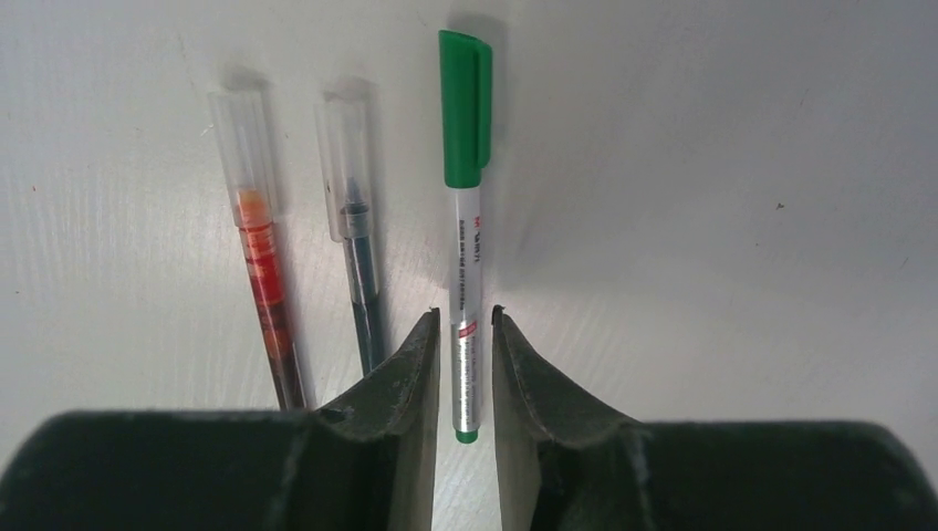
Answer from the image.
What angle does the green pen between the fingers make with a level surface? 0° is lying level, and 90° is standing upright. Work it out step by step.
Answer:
Ends: upper (468, 30); lower (464, 443)
Axis, lower to upper (right, down, forward): (0.01, -0.91, -0.42)
Up: (-0.06, 0.41, -0.91)
Result: 1°.
